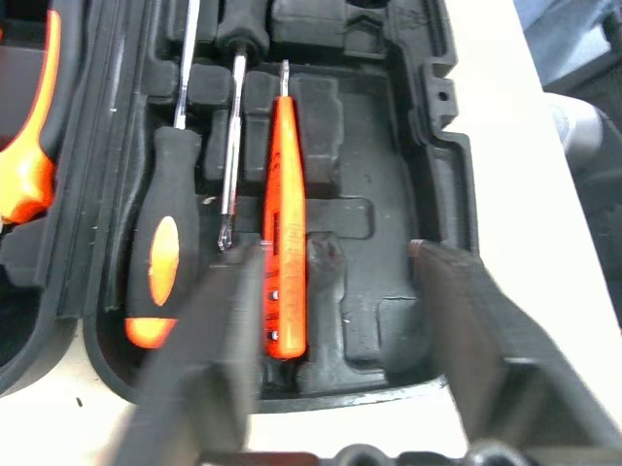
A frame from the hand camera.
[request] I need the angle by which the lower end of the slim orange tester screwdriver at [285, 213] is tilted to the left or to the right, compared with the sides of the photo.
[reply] 0°.
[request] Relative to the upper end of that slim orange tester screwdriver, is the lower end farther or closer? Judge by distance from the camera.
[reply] Closer.
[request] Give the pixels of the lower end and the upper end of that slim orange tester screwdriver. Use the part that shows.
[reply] [285, 359] and [285, 60]
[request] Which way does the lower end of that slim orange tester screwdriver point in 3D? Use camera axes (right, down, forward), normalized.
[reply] x=0.02, y=0.95, z=-0.30
